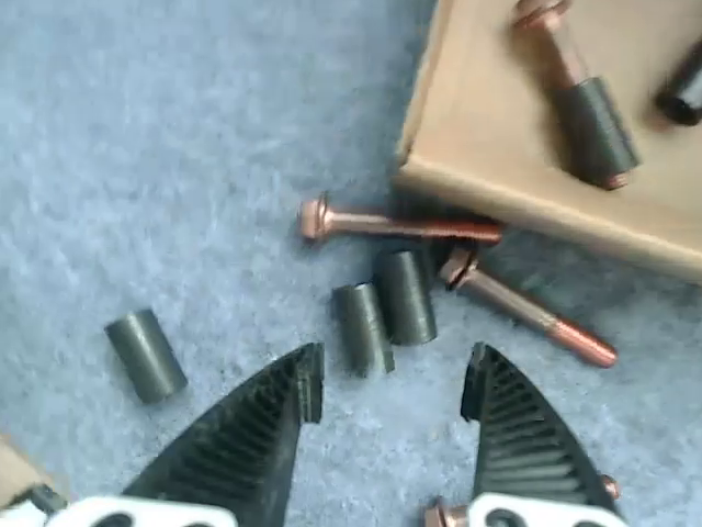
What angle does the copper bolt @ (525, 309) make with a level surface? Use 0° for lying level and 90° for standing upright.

5 deg

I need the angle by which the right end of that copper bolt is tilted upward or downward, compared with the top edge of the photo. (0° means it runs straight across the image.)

31 deg down

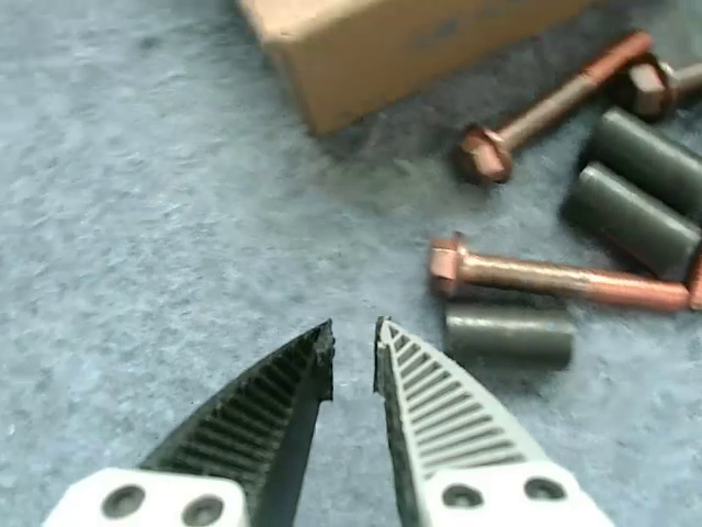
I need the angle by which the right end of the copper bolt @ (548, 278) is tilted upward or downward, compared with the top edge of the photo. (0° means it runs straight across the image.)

8 deg down

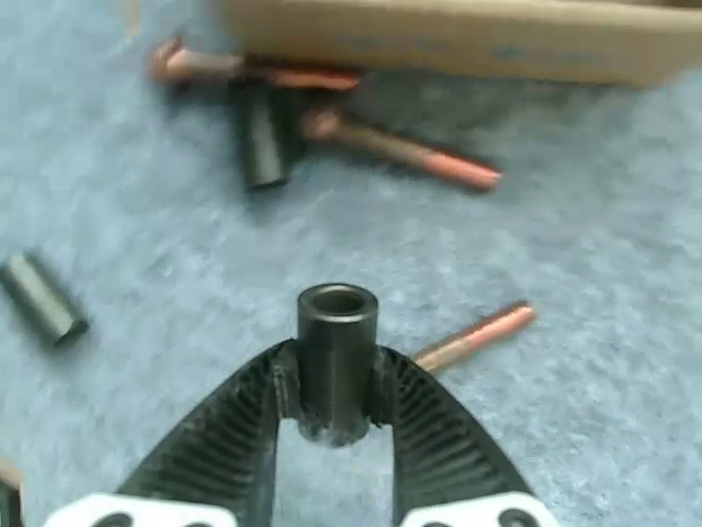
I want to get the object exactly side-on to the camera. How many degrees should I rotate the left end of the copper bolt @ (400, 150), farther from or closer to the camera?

turn it 3 deg closer to the camera

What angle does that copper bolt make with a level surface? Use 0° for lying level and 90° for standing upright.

1 deg

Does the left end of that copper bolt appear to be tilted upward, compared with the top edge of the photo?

yes

